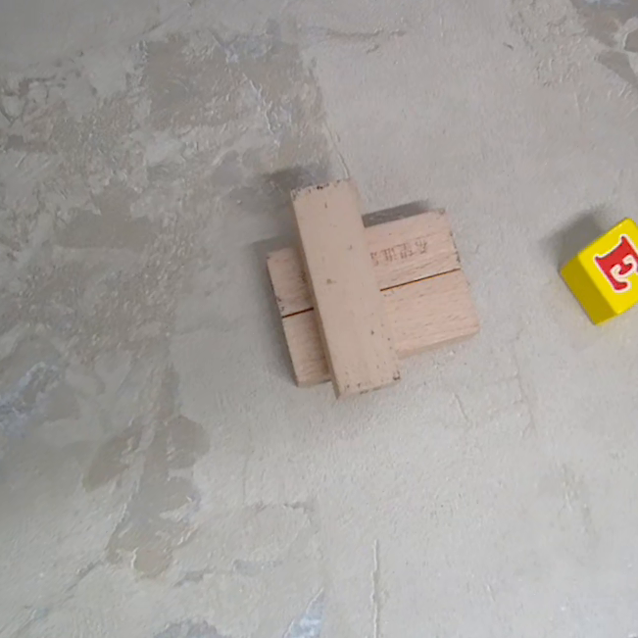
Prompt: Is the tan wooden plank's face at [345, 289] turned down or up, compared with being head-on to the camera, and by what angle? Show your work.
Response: Normal (right, down, forward): (0.03, -0.26, -0.96)
Result: up by 18°

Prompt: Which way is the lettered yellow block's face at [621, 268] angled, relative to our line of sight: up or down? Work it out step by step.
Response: Normal (right, down, forward): (0.01, -0.25, -0.97)
Result: up

